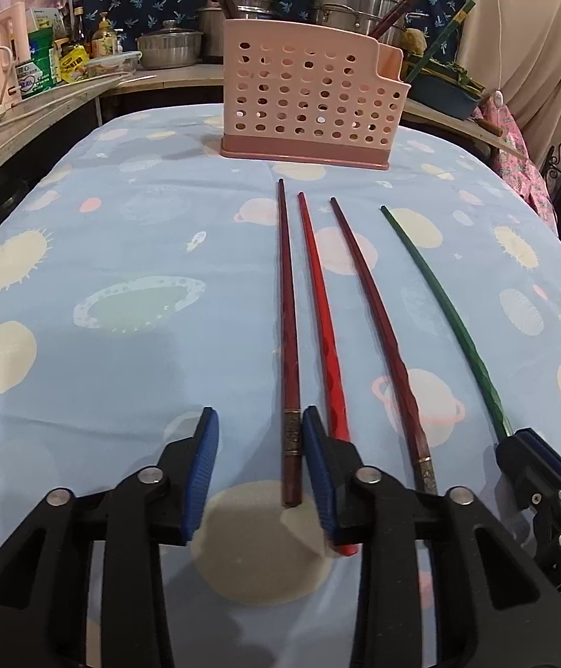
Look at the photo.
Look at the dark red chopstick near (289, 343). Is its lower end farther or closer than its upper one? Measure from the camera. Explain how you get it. Ends: lower (292, 506); upper (280, 179)
Axis, upper to lower (right, down, forward): (0.02, 0.81, -0.58)
Result: closer
